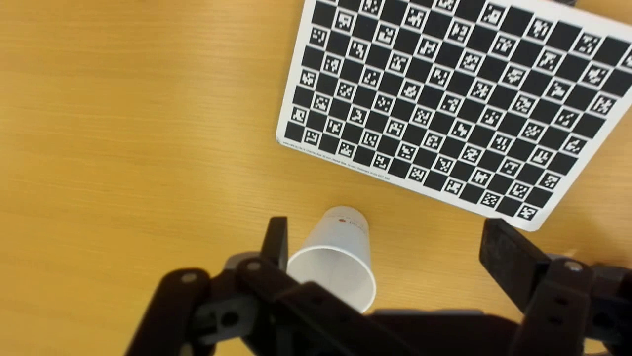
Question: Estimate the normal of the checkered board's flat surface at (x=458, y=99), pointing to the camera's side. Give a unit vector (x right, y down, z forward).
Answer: [-0.24, 0.45, -0.86]

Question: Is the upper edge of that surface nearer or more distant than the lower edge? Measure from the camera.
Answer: Nearer

